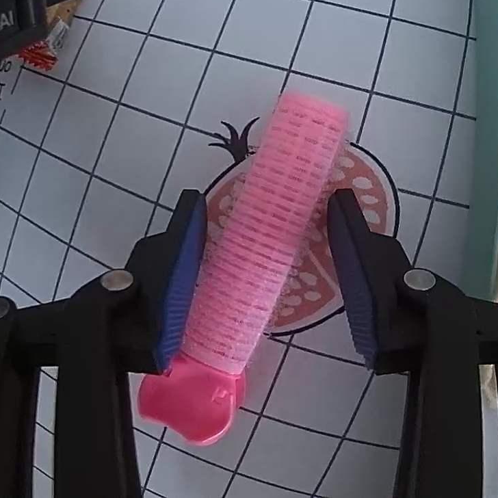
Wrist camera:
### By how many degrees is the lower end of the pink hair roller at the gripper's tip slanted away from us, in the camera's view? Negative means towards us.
6

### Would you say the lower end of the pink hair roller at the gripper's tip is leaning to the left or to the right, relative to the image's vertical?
Left.

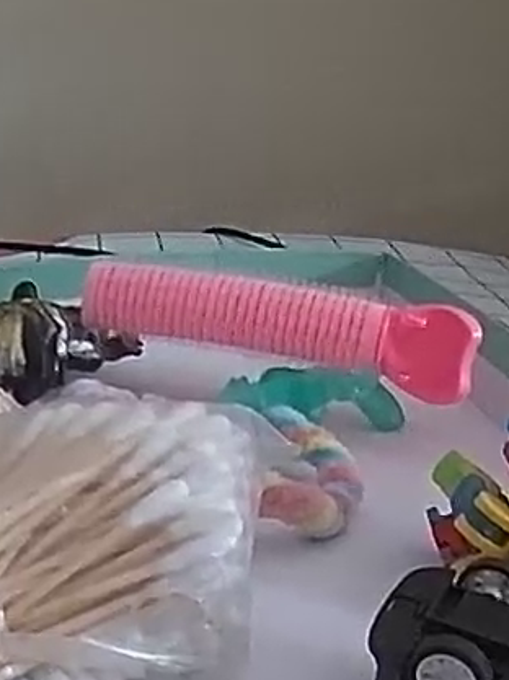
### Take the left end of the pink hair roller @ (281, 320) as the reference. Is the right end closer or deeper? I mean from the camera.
Closer.

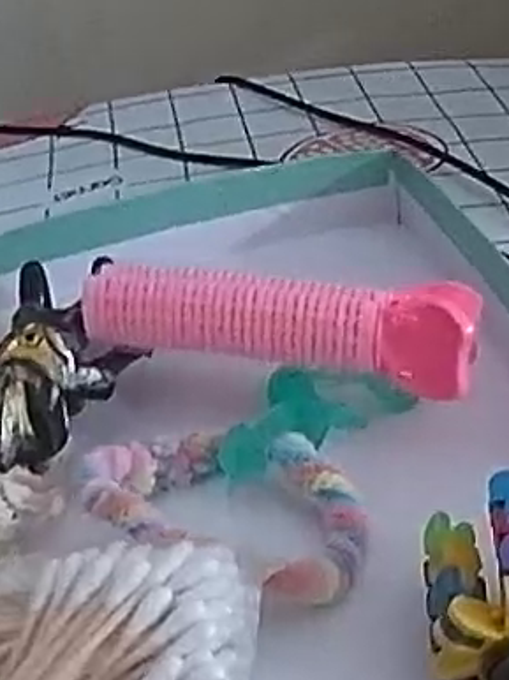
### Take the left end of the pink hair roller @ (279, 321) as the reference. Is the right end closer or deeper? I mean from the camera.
Closer.

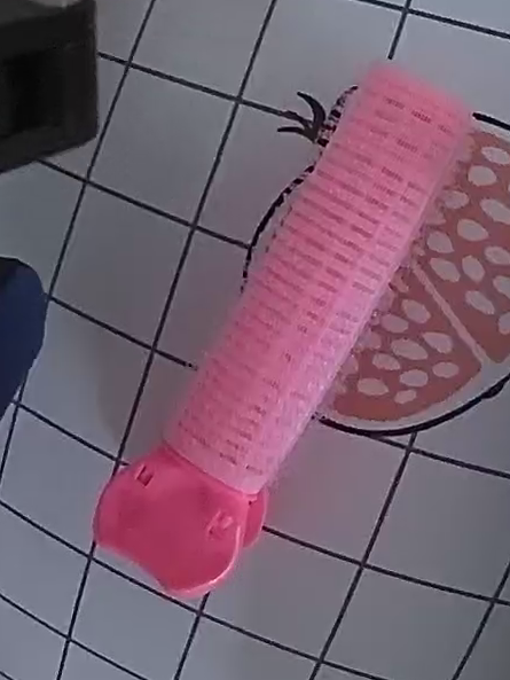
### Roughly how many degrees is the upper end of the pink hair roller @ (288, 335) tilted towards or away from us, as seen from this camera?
12 degrees towards.

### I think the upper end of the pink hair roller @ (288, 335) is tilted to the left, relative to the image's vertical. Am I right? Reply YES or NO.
NO

